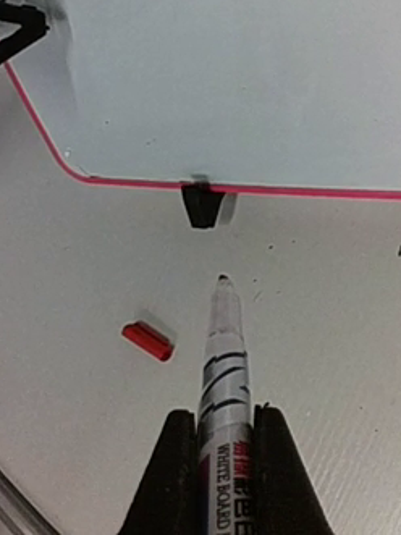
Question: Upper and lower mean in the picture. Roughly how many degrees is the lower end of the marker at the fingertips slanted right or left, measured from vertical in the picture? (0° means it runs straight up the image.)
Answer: left by 1 deg

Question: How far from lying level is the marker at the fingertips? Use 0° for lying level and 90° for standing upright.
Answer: 41 deg

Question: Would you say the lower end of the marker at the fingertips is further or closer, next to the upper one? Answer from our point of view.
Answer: closer

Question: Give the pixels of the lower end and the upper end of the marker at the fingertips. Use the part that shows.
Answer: (223,534) and (226,277)

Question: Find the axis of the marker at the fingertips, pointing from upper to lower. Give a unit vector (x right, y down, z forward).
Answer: x=-0.05, y=0.43, z=-0.90

